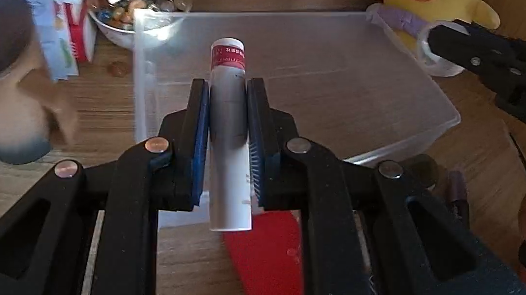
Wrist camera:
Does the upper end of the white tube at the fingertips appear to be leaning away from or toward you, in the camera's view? away from me
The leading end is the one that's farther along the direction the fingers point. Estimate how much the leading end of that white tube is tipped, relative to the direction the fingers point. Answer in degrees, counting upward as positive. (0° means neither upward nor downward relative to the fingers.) 40
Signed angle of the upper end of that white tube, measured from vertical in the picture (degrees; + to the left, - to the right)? 2
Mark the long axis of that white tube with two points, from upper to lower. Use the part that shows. (x=226, y=38) and (x=231, y=232)
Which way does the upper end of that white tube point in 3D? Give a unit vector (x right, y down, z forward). (-0.07, -0.99, 0.15)
